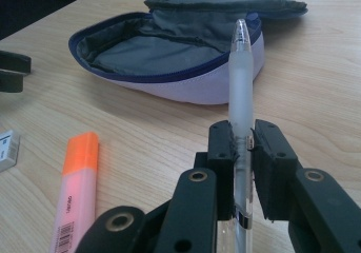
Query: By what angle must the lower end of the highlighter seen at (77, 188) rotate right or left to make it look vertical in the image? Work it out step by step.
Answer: Ends: lower (68, 252); upper (85, 131)
Result: turn it 8 degrees right
